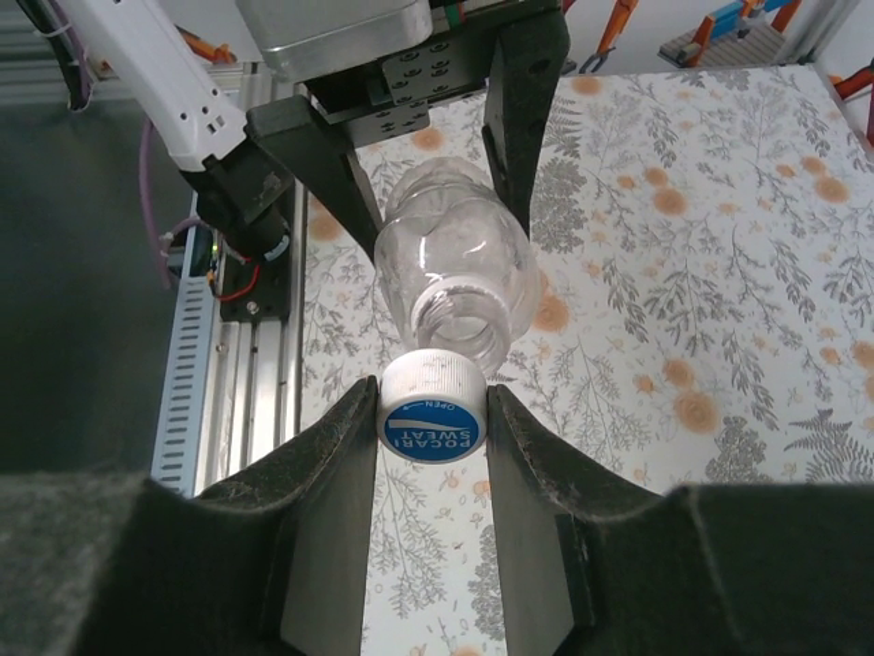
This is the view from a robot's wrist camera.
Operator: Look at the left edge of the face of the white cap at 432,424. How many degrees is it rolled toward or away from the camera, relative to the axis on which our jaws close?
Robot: 1 degree away
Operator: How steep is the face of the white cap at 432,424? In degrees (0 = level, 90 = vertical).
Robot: 62 degrees
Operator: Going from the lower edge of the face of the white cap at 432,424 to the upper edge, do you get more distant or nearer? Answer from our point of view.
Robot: nearer
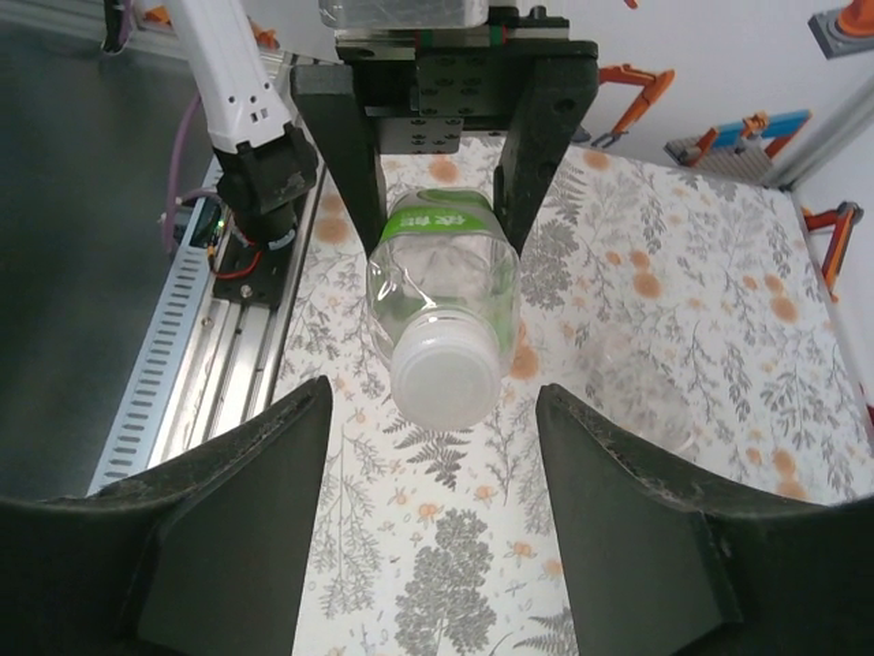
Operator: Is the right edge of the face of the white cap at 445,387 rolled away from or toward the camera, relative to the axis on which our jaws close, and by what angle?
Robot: 7 degrees away
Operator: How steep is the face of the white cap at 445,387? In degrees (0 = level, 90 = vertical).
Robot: 57 degrees
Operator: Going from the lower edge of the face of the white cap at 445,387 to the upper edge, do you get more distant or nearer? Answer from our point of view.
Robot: nearer
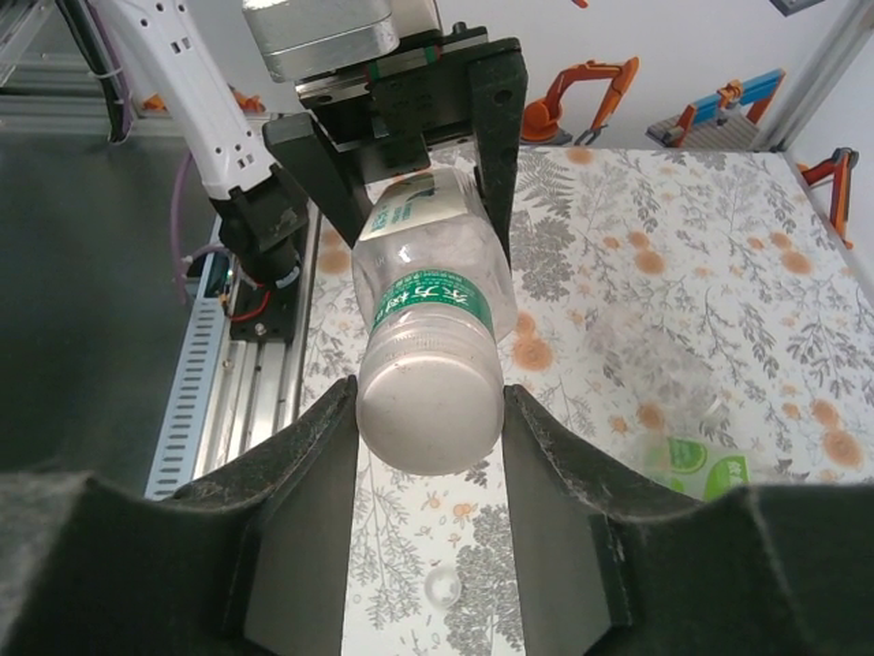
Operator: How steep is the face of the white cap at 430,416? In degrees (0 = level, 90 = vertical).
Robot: 58 degrees
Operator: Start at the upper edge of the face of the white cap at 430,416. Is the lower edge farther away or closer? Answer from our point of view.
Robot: farther away
